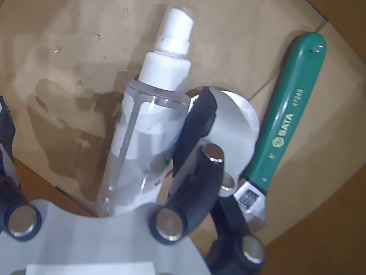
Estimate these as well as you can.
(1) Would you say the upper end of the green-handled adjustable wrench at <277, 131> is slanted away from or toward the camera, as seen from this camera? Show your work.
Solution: Ends: upper <310, 32>; lower <237, 223>
Axis, lower to upper (right, down, forward): (0.26, -0.88, -0.39)
Result: Toward.
